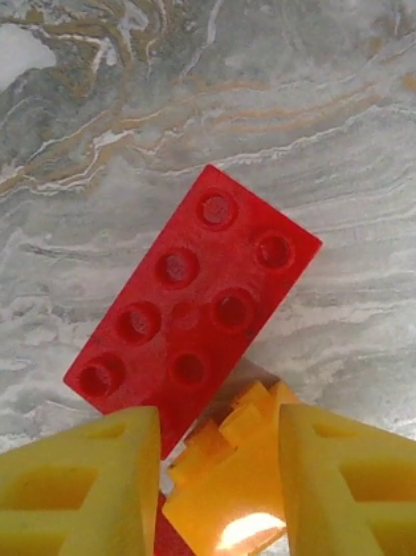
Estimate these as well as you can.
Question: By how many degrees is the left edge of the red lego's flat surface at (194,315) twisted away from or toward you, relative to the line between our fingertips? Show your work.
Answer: Normal (right, down, forward): (-0.13, 0.06, -0.99)
Line between the fingertips: (1.00, 0.00, -0.02)
Result: Away by 7°.

